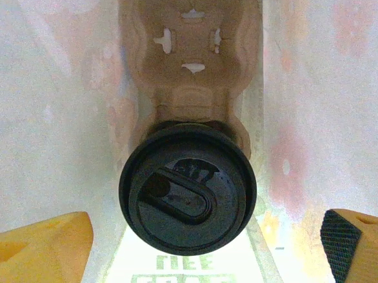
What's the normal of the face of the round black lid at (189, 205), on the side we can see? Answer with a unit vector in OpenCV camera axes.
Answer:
(-0.06, 0.29, -0.96)
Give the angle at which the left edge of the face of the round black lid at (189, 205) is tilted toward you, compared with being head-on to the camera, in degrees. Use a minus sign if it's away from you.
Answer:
-4
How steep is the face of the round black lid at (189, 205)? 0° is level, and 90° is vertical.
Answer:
3 degrees
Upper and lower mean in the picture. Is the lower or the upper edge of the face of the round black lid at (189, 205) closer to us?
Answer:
the upper edge
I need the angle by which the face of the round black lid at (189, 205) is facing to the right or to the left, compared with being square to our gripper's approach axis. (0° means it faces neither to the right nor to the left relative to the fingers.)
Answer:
0 degrees
